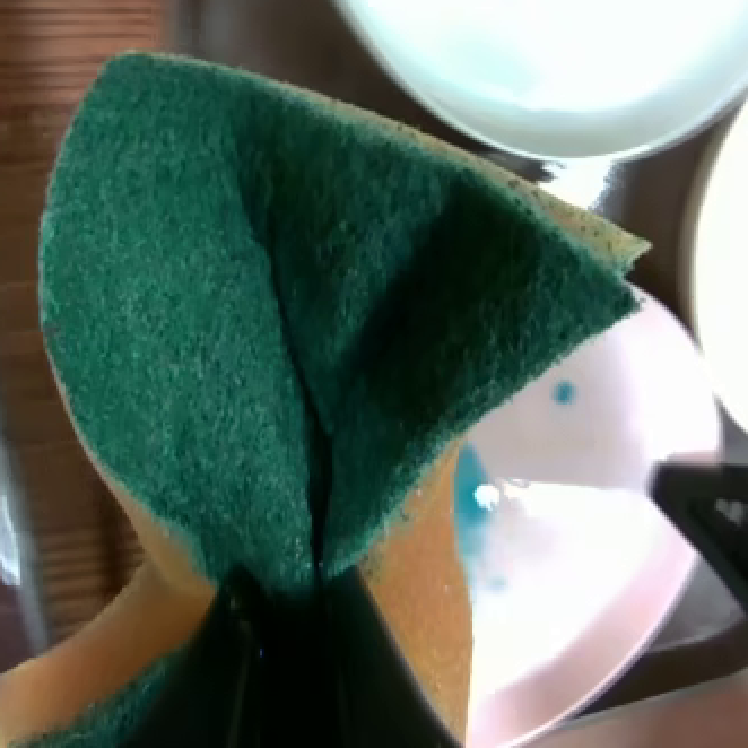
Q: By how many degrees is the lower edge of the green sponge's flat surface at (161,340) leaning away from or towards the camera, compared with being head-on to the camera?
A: Away by 5 deg
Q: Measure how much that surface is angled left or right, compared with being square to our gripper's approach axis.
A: Left by 5 deg
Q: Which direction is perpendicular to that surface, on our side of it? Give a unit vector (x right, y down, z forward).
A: (0.01, 0.14, -0.99)
